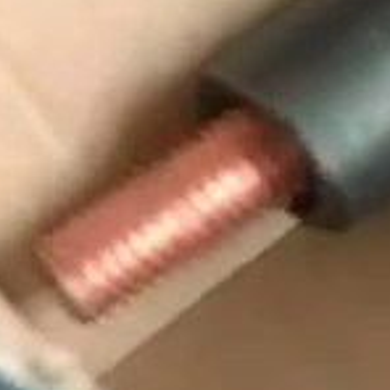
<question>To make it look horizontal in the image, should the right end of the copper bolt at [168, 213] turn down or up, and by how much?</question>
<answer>turn it 33 deg down</answer>
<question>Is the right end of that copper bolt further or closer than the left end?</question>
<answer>further</answer>
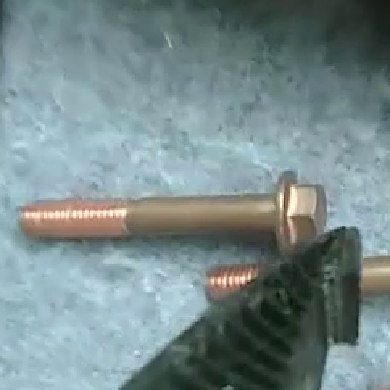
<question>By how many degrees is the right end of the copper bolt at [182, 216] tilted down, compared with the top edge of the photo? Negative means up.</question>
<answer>-2</answer>
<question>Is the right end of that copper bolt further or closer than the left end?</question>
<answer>closer</answer>
